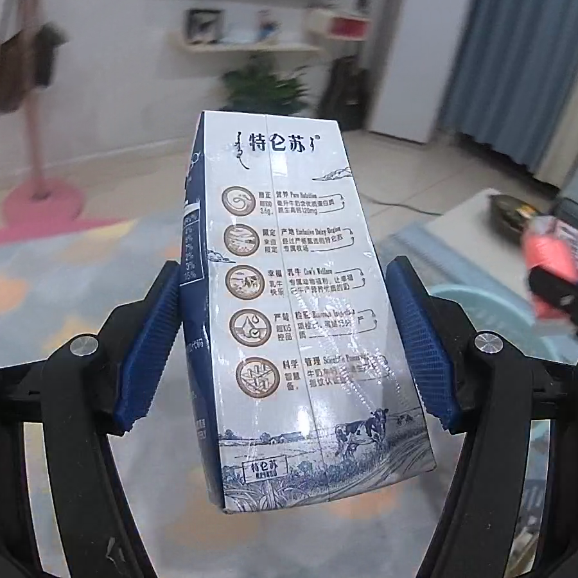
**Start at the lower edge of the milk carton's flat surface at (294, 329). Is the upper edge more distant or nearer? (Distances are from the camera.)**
more distant

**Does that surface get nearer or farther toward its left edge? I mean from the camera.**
nearer

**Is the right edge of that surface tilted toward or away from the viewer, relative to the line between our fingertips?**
away from the viewer

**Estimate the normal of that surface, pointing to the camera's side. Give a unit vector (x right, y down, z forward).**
[0.21, -0.36, -0.91]

